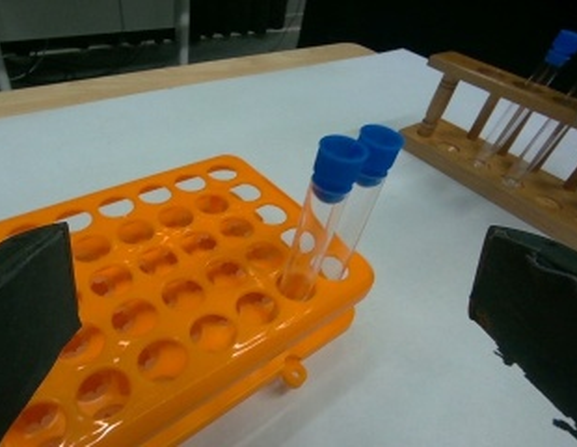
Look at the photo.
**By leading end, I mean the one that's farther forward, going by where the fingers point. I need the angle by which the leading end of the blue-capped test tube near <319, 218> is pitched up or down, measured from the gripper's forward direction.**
down by 63 deg

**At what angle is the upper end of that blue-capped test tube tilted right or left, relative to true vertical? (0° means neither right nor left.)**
right by 1 deg

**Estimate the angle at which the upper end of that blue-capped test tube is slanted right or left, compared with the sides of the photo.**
right by 19 deg

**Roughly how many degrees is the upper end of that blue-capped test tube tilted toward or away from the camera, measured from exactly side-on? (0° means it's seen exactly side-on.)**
toward the camera by 42 deg

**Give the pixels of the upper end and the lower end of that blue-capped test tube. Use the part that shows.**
<347, 136> and <291, 298>

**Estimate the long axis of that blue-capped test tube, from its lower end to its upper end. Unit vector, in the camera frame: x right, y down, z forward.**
(0.20, -0.72, -0.67)

